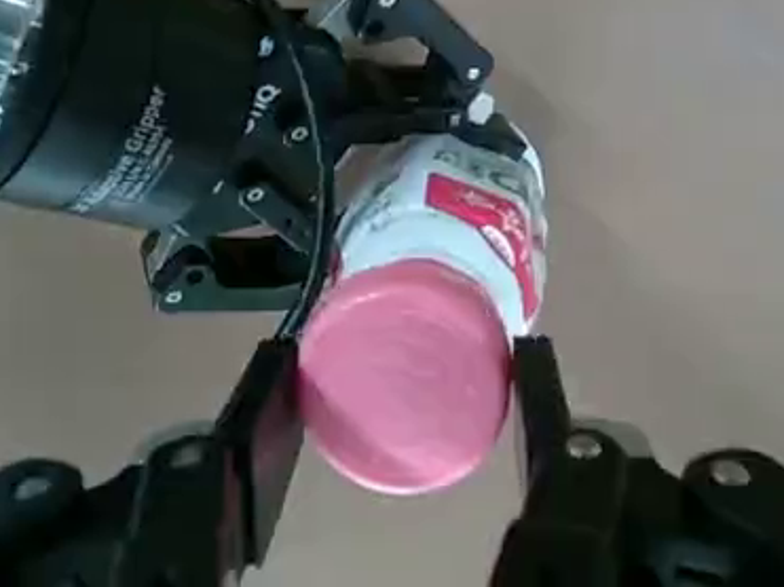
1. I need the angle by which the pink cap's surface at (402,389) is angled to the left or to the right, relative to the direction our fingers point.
left by 2 degrees
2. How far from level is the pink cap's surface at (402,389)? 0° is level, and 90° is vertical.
6 degrees
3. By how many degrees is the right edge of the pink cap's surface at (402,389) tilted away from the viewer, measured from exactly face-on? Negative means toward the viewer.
-6
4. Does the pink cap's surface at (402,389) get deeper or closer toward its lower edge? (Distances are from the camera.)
deeper
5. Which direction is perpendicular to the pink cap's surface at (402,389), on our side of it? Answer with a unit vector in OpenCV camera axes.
[-0.12, 0.21, -0.97]
